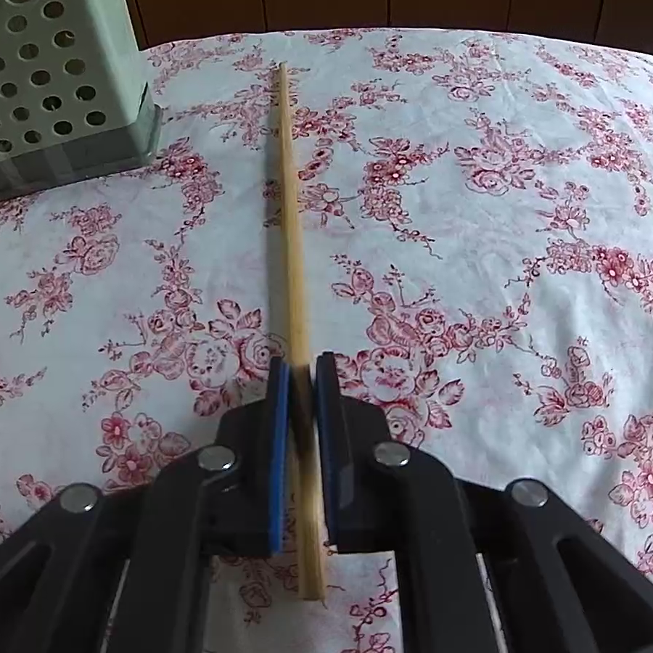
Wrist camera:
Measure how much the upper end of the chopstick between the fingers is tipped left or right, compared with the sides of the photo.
4° left
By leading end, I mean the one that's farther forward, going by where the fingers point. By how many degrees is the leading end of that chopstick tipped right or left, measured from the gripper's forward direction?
4° left
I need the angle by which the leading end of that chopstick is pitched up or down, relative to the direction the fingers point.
35° up
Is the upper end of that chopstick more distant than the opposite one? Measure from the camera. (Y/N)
Y
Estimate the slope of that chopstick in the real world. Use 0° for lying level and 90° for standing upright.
0°
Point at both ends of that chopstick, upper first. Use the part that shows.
(282,63) and (315,600)
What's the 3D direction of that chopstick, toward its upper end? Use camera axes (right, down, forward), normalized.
x=-0.09, y=-0.85, z=0.52
